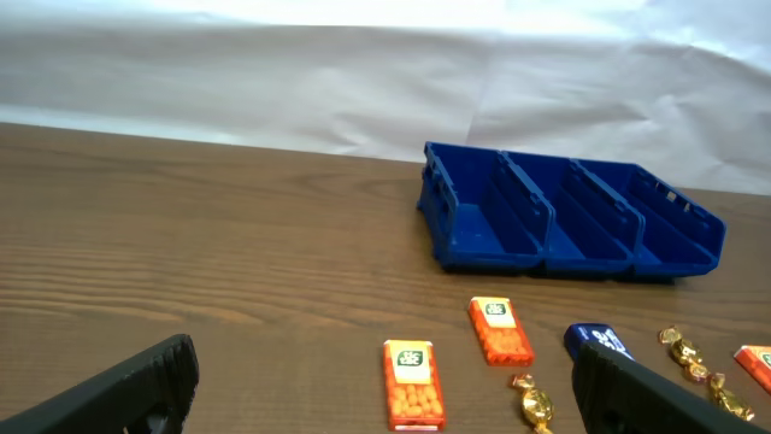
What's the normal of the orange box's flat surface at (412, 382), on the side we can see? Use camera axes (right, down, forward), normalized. [0.12, -0.85, -0.52]
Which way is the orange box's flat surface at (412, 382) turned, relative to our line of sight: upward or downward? Up.
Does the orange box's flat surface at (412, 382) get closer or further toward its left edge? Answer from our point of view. Closer.
